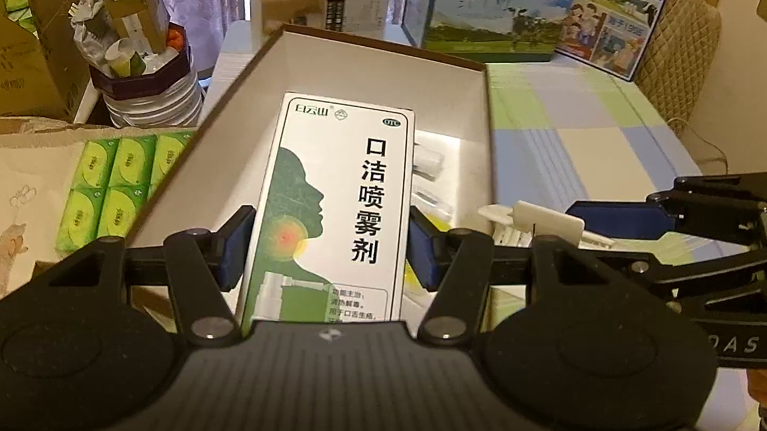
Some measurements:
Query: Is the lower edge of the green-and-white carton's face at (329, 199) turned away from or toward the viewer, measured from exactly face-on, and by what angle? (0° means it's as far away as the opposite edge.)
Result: 19° toward the viewer.
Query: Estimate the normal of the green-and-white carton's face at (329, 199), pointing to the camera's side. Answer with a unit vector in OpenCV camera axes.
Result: [0.20, -0.29, -0.94]
